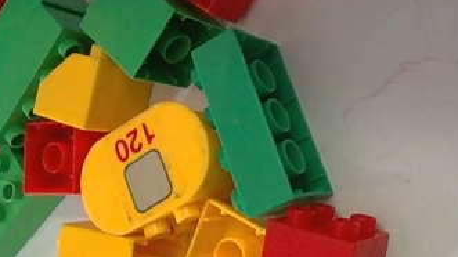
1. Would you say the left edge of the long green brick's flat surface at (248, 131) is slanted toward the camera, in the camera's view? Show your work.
Normal (right, down, forward): [-0.58, -0.08, -0.81]
Result: no
